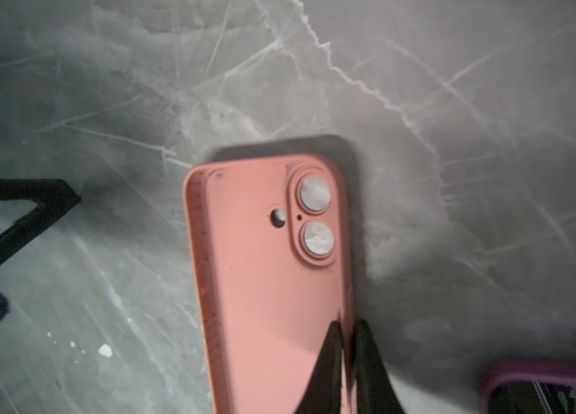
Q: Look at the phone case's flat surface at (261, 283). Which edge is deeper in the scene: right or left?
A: Left
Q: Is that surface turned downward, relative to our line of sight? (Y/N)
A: Y
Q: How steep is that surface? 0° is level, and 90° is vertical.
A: 3°
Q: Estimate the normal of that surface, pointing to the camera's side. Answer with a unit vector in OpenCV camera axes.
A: [-0.49, 0.20, -0.85]
